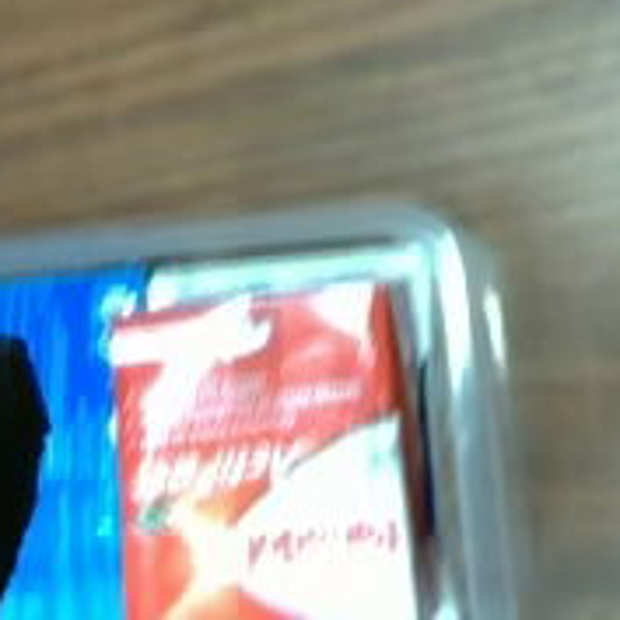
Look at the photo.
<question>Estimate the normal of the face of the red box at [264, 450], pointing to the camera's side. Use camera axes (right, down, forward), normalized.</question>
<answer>(-0.20, 0.10, -0.98)</answer>
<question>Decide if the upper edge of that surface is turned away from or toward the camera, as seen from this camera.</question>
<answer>toward</answer>
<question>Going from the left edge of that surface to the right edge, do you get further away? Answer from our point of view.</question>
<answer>no</answer>
